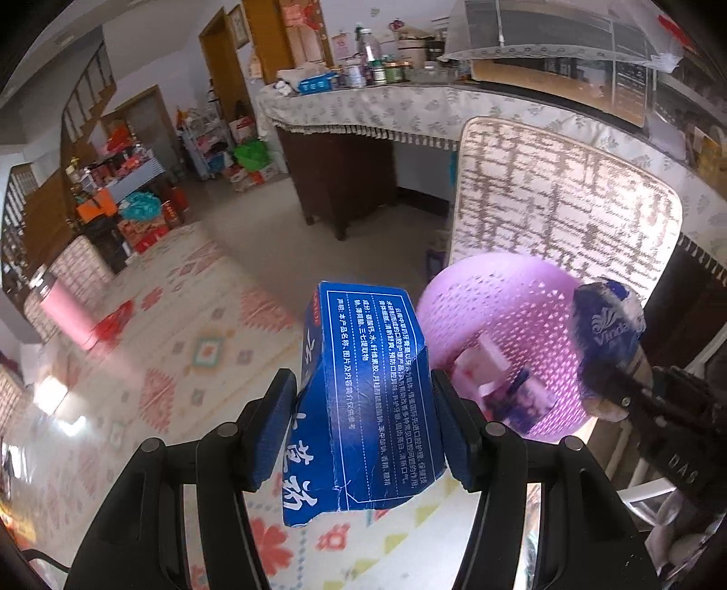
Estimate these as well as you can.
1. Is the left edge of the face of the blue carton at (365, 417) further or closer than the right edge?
Closer
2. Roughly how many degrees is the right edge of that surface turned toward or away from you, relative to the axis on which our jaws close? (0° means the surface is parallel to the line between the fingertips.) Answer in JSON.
{"direction": "away", "degrees": 8}
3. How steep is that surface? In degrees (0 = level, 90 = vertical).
21°
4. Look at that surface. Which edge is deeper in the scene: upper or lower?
Upper
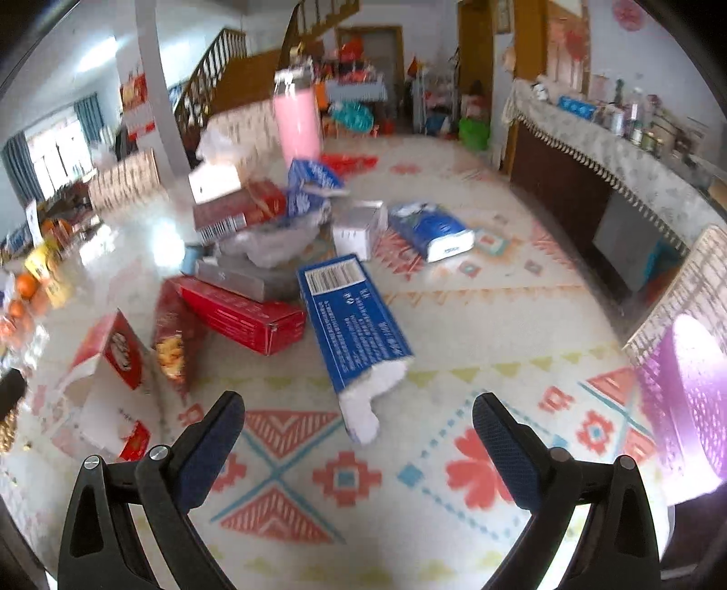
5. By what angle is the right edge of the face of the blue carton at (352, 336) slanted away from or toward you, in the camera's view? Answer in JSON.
{"direction": "toward", "degrees": 3}
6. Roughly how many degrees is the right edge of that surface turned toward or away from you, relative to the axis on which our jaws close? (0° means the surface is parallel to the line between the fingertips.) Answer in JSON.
{"direction": "toward", "degrees": 2}
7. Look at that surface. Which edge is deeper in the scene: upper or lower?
Upper
